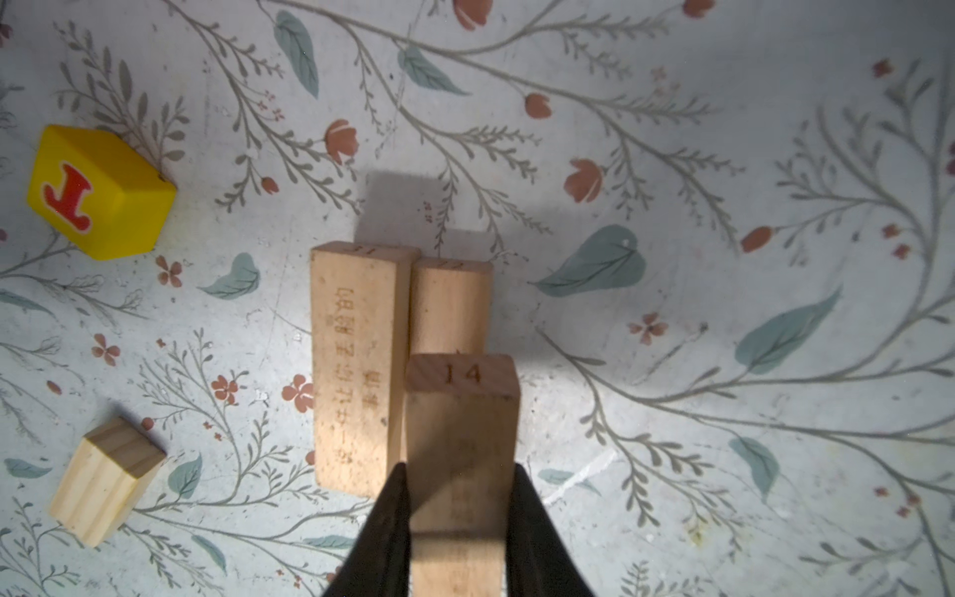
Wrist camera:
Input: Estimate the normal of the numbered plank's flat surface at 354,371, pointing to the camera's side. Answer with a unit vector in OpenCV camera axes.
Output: [-0.12, 0.30, -0.95]
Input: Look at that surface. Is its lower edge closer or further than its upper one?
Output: Further.
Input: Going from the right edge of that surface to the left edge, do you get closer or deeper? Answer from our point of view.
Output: Deeper.
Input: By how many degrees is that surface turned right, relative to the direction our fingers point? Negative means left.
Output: -10
